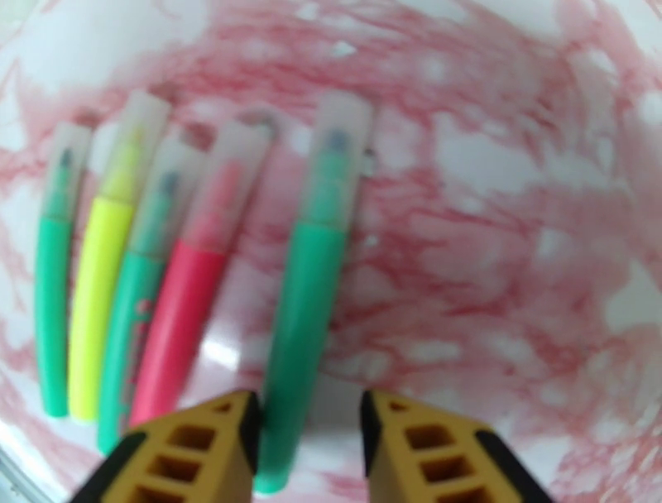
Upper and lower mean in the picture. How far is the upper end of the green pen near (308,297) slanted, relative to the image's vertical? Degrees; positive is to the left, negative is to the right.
-12
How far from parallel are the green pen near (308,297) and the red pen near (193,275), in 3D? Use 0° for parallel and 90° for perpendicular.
12 degrees.
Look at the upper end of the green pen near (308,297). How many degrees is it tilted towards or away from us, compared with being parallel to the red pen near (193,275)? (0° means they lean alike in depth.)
1 degree away.
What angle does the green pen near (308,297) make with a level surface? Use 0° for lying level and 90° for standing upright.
3 degrees.
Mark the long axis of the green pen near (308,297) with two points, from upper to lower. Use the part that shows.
(348,93) and (266,494)
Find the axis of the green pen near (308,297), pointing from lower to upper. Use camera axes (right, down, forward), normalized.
[0.20, -0.98, -0.04]
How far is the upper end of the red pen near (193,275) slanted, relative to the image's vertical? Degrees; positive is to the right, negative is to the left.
19
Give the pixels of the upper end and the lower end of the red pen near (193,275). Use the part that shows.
(256,119) and (147,431)
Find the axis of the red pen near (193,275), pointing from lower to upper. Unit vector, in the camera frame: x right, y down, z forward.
[0.39, -0.92, -0.05]
